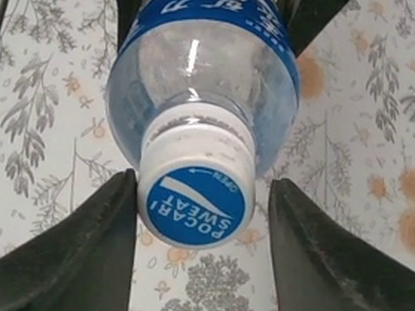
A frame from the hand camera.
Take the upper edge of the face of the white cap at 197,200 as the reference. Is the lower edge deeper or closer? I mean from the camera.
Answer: deeper
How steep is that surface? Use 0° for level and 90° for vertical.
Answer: 46 deg
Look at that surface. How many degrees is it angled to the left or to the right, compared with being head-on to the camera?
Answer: 1 deg right
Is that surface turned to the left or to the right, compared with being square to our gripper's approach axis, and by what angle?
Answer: 3 deg right
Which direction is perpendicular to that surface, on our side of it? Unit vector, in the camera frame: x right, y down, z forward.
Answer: [0.03, 0.49, -0.87]
